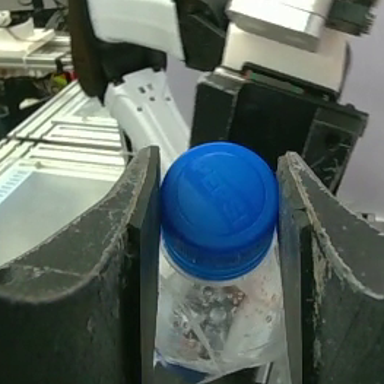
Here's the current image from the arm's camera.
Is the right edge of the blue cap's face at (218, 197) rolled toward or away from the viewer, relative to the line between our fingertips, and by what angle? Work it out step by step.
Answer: Normal (right, down, forward): (-0.01, -0.23, -0.97)
Line between the fingertips: (1.00, 0.00, -0.06)
Result: Away from the viewer by 3°
